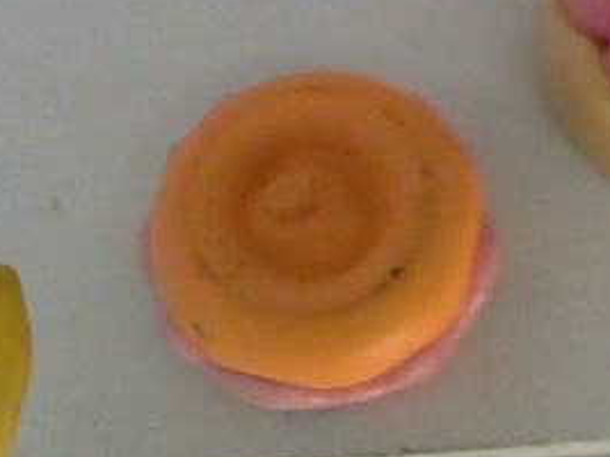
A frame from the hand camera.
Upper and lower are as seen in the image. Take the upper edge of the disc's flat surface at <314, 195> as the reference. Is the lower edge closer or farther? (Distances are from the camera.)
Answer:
closer
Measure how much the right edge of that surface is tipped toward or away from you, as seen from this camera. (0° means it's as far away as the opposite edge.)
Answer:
toward me by 2 deg
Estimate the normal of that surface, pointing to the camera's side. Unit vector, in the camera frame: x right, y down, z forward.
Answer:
x=-0.03, y=-0.40, z=-0.91
